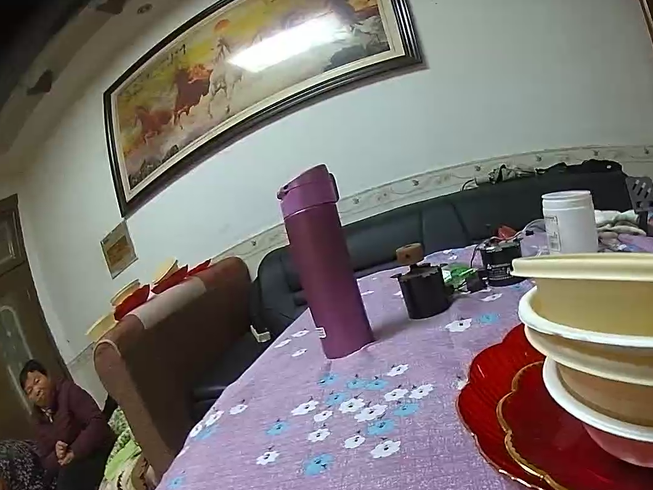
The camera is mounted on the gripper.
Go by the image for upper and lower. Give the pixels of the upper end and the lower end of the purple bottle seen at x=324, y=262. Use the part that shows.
x=302, y=170 and x=350, y=354

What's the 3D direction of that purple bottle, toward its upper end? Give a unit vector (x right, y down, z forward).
[-0.27, -0.96, 0.06]

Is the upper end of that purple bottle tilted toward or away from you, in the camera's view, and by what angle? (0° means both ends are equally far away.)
Away from me by 1°

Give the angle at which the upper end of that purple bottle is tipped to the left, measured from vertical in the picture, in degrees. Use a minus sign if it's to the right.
15

